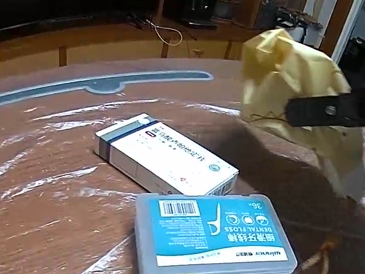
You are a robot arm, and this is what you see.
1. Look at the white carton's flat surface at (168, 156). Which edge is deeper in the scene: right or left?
Right.
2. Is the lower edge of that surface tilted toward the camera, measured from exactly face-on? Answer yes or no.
Yes.
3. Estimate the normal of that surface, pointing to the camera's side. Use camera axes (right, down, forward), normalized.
x=0.16, y=-0.83, z=-0.53
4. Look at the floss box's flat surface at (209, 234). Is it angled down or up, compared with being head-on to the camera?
Up.
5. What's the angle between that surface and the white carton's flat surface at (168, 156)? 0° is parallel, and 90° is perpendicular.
0°.
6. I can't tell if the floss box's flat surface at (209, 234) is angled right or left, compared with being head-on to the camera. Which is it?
Right.
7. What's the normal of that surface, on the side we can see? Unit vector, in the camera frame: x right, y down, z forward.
x=0.17, y=-0.83, z=-0.54
